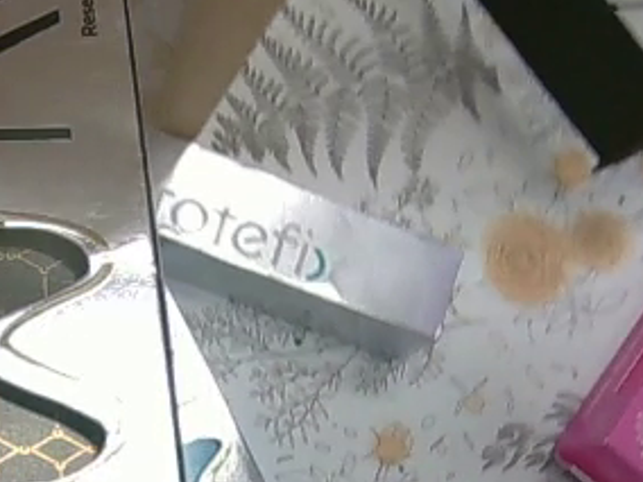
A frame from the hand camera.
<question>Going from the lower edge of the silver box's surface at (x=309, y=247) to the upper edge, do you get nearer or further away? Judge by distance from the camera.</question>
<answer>further away</answer>
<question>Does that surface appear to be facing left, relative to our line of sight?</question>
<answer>no</answer>
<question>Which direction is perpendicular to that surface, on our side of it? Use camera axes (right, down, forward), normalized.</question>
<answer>x=0.41, y=-0.34, z=-0.85</answer>
